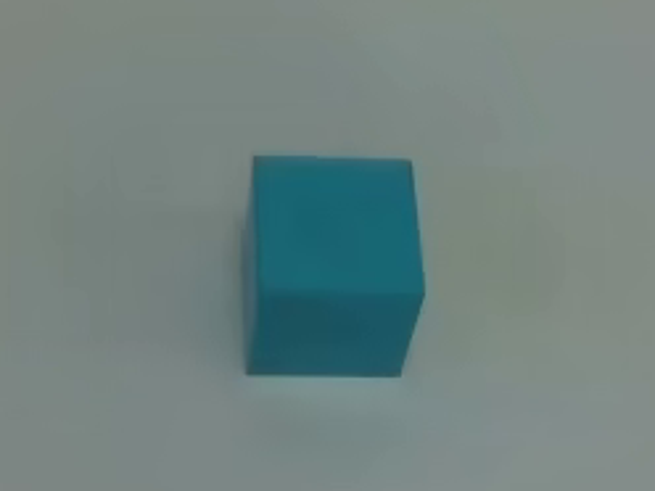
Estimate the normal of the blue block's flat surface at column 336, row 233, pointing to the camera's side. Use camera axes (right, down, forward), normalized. x=0.11, y=-0.59, z=-0.80
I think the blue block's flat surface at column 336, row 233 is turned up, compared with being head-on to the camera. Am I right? yes
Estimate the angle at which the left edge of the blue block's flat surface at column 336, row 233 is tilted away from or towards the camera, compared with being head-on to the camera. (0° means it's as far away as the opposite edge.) 8° towards the camera
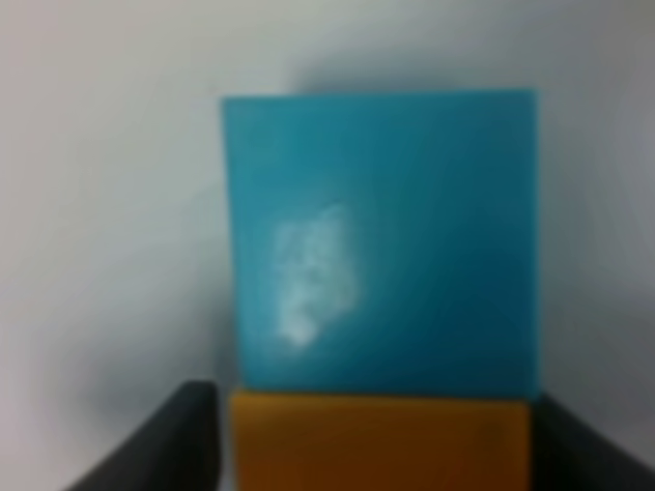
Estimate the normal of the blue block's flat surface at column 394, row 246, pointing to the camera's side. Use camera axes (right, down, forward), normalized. x=-0.10, y=0.15, z=-0.98
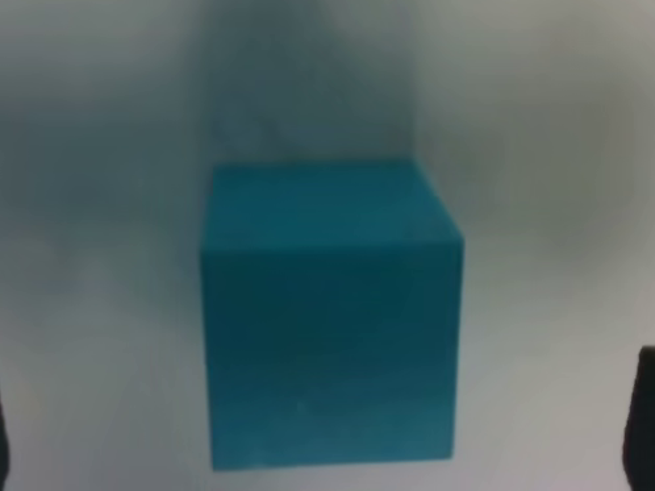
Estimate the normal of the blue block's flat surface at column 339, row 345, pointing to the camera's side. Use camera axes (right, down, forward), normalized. x=0.07, y=0.38, z=-0.92
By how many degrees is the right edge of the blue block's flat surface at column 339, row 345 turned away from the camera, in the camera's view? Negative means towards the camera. 5
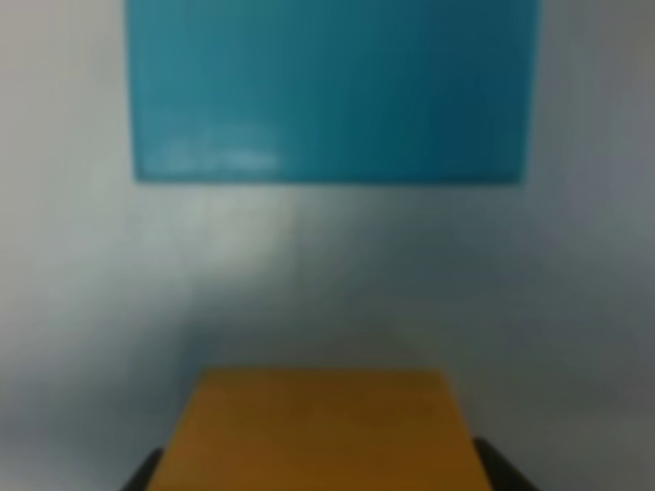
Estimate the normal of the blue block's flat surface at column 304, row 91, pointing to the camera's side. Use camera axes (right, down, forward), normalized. x=-0.01, y=0.19, z=-0.98
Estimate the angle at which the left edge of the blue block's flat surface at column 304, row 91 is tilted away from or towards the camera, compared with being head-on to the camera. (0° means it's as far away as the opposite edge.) 2° away from the camera
